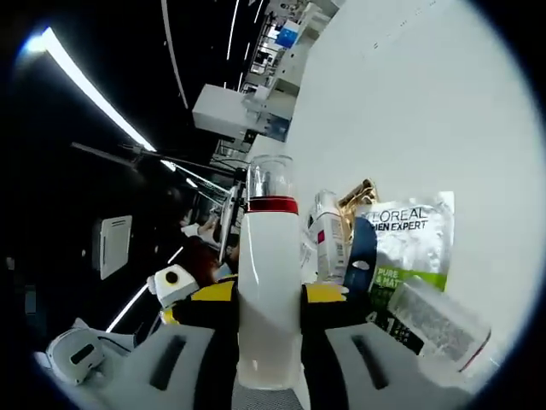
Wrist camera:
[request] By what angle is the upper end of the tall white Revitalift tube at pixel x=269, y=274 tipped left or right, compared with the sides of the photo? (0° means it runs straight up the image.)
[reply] Right by 2°
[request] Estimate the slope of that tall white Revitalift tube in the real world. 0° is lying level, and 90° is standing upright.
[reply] 9°
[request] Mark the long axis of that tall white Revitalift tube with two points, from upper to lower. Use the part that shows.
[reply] x=272, y=155 and x=265, y=389
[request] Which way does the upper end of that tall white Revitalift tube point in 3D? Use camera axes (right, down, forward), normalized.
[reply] [0.02, -0.96, 0.28]
